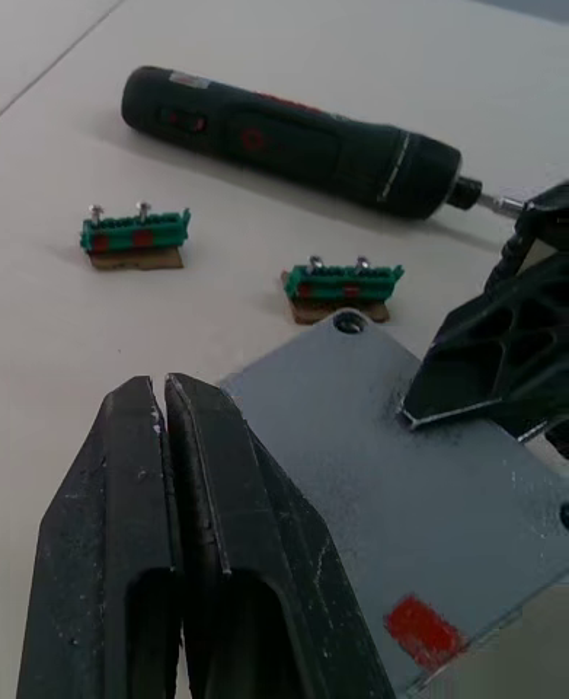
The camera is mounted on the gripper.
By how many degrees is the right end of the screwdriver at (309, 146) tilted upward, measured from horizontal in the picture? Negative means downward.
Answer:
-17
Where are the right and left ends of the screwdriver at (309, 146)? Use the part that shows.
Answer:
(520, 211) and (124, 90)
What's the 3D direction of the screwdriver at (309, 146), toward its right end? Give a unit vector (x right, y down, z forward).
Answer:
[0.93, 0.36, 0.09]
